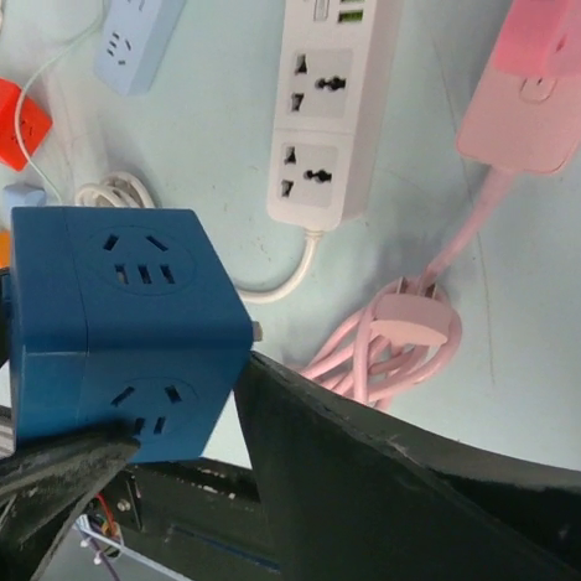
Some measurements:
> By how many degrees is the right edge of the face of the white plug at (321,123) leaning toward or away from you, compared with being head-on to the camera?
toward by 26°
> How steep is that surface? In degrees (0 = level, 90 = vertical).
0°
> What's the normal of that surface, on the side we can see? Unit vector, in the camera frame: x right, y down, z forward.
(-0.49, 0.27, -0.83)
